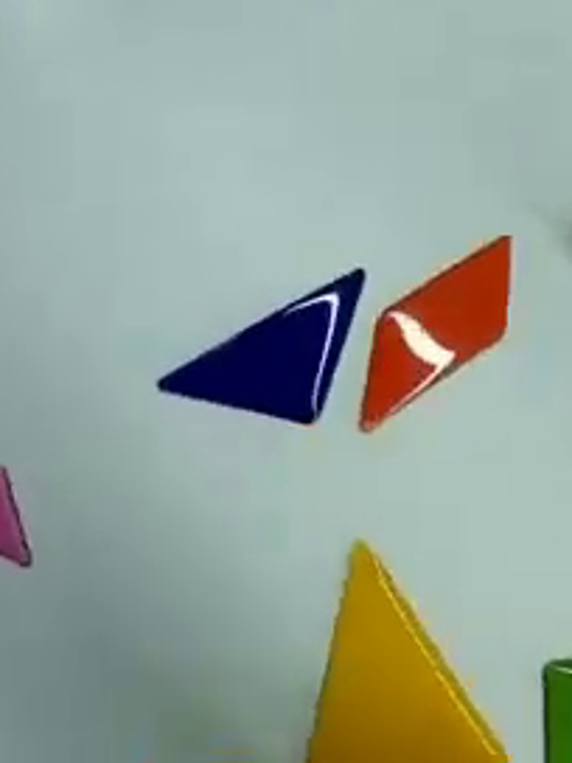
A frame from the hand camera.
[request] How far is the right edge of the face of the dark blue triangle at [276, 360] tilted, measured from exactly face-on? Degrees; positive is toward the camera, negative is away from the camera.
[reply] 12
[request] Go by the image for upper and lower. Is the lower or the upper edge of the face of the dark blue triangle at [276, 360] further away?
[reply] Upper.
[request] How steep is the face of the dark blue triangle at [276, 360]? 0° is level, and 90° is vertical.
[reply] 0 degrees.
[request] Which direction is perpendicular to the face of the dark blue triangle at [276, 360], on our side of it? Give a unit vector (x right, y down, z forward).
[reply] x=-0.17, y=-0.36, z=-0.92
